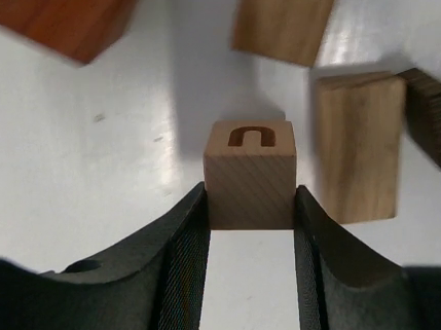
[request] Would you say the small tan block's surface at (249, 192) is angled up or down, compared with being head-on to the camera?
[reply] down
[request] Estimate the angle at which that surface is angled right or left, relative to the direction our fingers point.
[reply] 1 degree left
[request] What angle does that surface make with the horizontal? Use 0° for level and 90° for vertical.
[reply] 8 degrees
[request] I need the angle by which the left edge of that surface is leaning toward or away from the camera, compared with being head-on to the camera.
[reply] 5 degrees away
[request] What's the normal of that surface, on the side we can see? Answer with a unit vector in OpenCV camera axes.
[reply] [-0.14, 0.40, -0.90]
